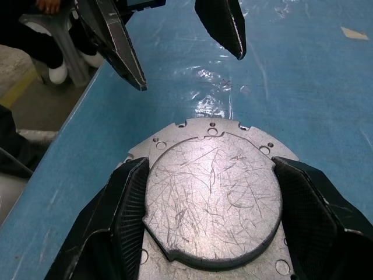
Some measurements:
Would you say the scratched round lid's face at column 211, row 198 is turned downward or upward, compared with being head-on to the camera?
Up
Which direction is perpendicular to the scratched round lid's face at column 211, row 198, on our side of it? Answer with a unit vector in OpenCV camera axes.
[0.00, -0.68, -0.74]
